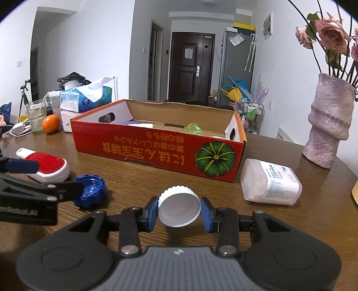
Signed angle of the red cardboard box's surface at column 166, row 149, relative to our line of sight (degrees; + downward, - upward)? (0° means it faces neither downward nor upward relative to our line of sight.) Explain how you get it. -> Normal (right, down, forward): (-0.25, 0.44, -0.86)
Result: 29
